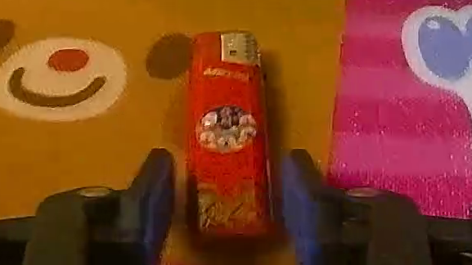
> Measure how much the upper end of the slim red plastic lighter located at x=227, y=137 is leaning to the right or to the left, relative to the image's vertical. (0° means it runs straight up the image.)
To the left by 4°.
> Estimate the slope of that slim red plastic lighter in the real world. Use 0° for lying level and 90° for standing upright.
4°.
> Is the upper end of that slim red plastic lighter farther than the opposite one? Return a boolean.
True
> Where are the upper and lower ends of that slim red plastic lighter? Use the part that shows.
x=220, y=31 and x=235, y=242
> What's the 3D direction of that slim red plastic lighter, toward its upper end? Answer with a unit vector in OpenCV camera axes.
(-0.07, -0.79, 0.61)
